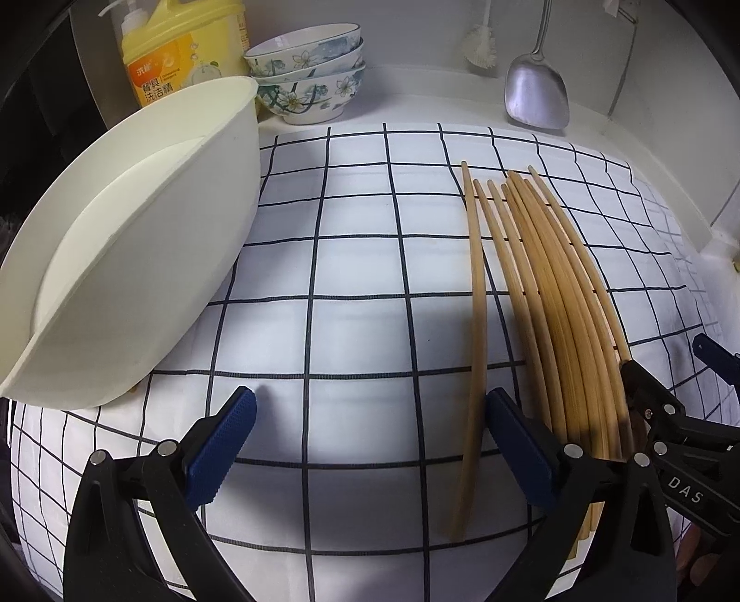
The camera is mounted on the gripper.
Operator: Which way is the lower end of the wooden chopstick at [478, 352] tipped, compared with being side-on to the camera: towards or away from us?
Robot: towards
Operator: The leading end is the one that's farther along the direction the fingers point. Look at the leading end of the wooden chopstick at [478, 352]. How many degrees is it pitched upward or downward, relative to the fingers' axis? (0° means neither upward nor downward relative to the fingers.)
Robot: up by 46 degrees
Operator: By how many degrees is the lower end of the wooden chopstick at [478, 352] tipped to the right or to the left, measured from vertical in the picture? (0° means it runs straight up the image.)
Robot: left by 1 degree
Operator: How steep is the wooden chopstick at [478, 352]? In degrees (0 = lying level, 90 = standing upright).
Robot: 0 degrees
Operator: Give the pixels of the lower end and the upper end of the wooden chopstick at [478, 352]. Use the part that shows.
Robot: [457, 541] and [465, 161]
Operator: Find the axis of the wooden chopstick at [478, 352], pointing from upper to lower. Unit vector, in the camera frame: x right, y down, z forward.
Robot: [-0.17, 0.85, -0.49]
